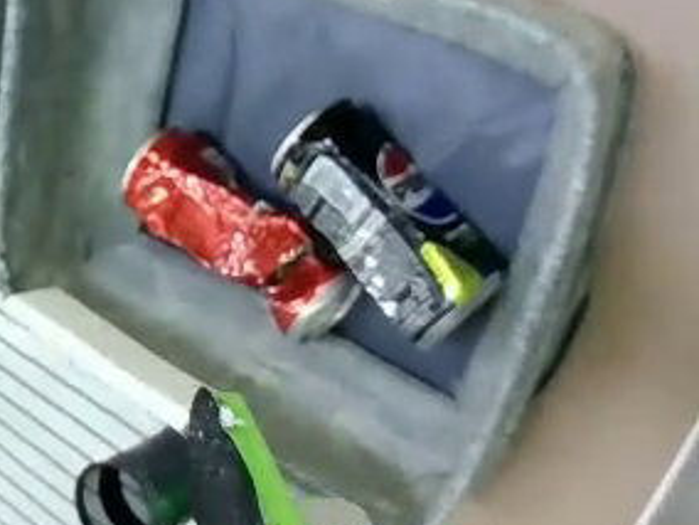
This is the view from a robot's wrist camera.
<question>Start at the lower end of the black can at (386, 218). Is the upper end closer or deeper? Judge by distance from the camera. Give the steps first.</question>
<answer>Ends: upper (302, 121); lower (467, 318)
Axis, lower to upper (right, down, forward): (-0.63, -0.75, 0.18)
Result: Deeper</answer>
